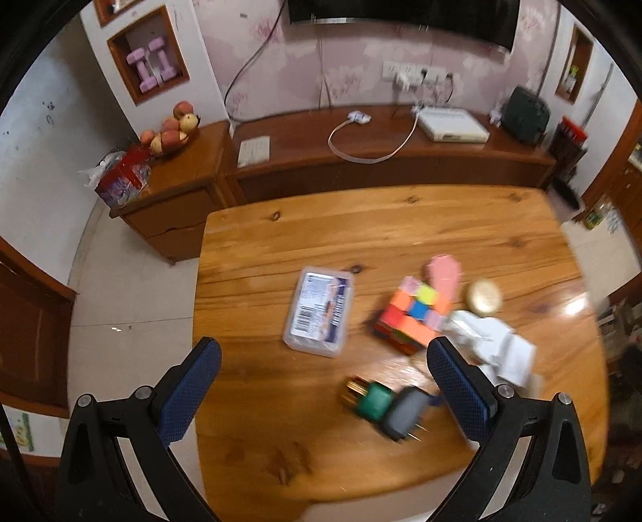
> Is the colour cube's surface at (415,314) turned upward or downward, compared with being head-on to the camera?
upward
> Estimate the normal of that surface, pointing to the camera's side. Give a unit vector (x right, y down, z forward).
[-0.06, -0.46, -0.89]
